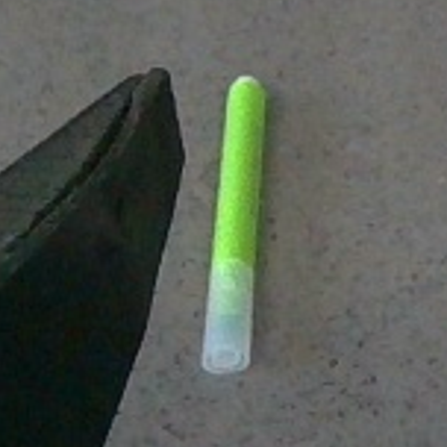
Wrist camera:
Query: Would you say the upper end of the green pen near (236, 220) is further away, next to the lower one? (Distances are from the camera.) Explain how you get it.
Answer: Ends: upper (248, 77); lower (224, 372)
Axis, lower to upper (right, down, forward): (0.05, -0.75, 0.66)
Result: yes
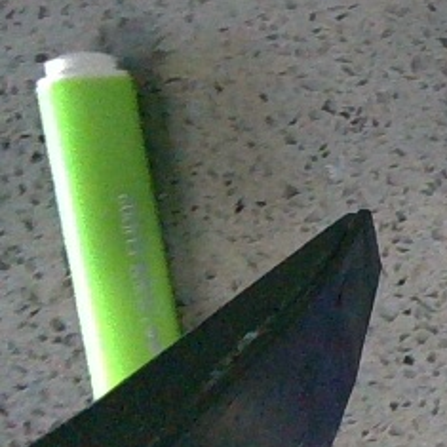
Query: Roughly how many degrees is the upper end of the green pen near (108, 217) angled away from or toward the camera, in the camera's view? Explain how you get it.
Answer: Ends: upper (76, 52); lower (140, 383)
Axis, lower to upper (right, down, forward): (-0.21, -0.98, -0.01)
Result: away from the camera by 2°
